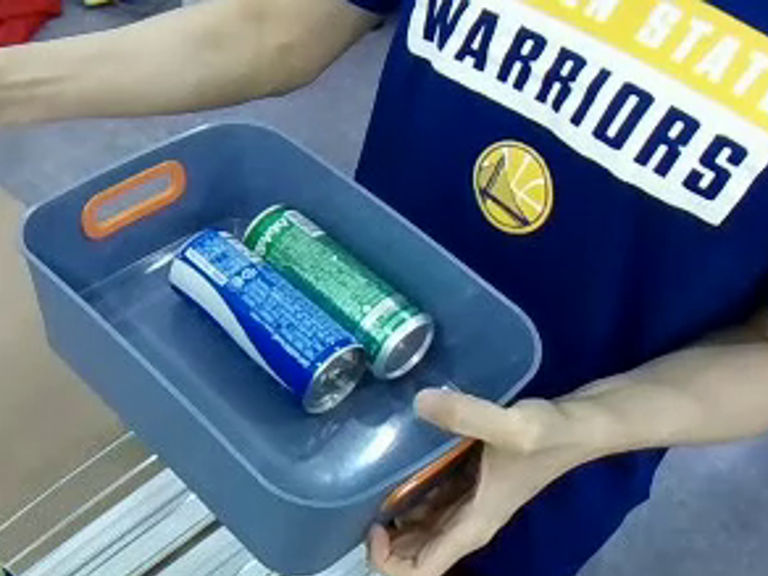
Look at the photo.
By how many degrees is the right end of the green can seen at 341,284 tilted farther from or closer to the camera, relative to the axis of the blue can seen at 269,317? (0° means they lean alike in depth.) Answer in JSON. {"direction": "farther", "degrees": 1}
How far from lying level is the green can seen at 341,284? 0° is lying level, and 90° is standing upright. 2 degrees
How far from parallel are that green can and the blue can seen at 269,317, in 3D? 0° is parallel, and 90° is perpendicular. 4 degrees
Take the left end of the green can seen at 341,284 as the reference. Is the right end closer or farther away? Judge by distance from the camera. closer
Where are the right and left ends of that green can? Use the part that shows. 423,358 and 259,213
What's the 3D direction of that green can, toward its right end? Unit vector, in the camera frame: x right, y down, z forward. [0.68, 0.61, -0.40]
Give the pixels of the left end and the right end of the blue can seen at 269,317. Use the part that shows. 181,250 and 354,387
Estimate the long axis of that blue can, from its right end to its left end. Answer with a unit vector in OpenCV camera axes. [-0.72, -0.56, 0.41]
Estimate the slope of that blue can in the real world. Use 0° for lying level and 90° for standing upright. 1 degree
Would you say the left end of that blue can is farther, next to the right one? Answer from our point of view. yes
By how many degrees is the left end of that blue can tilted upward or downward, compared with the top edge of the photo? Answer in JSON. {"direction": "up", "degrees": 38}
